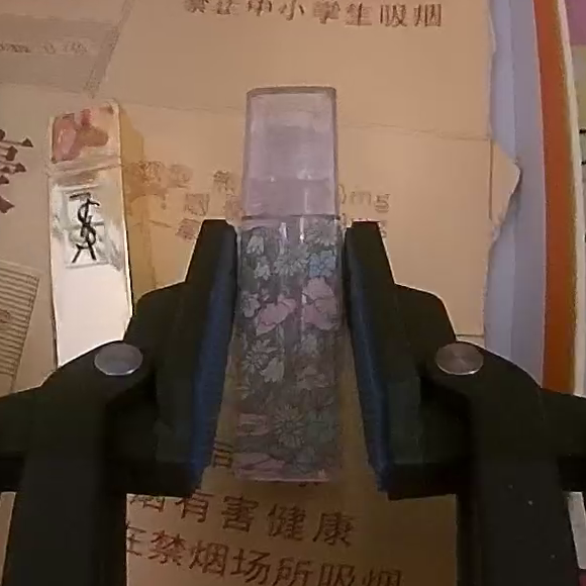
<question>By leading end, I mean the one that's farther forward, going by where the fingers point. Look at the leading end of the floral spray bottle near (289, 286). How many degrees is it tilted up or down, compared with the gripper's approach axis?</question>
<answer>45° up</answer>
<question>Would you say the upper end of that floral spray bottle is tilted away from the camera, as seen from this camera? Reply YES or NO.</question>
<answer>YES</answer>
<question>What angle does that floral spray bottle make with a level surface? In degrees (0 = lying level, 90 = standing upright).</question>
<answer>4°</answer>
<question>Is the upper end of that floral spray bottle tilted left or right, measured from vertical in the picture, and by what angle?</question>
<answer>0°</answer>
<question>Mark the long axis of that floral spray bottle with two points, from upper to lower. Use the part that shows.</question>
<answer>(290, 86) and (289, 484)</answer>
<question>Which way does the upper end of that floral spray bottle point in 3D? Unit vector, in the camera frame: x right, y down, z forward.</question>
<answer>(0.00, -0.98, 0.18)</answer>
